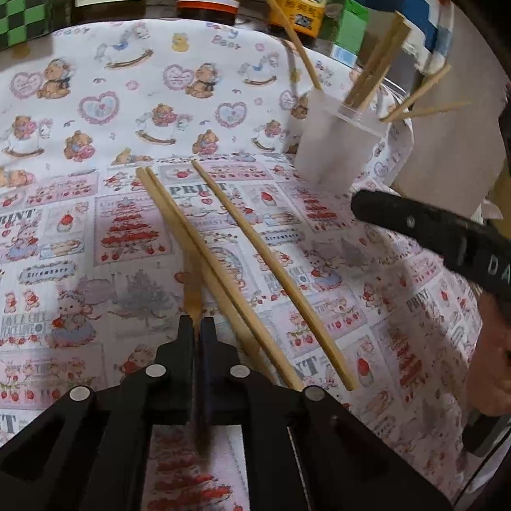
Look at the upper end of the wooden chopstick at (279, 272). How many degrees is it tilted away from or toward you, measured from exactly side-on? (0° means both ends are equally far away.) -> away by 25°
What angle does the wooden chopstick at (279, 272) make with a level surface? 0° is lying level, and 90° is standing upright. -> 0°
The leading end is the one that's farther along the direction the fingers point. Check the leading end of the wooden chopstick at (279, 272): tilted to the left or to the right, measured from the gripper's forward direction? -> left
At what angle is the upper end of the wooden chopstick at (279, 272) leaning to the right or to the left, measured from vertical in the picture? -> left by 35°
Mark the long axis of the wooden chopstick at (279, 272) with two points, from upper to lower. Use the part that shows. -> (191, 161) and (353, 389)
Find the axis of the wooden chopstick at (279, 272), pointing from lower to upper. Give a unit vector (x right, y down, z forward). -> [-0.54, -0.74, 0.41]
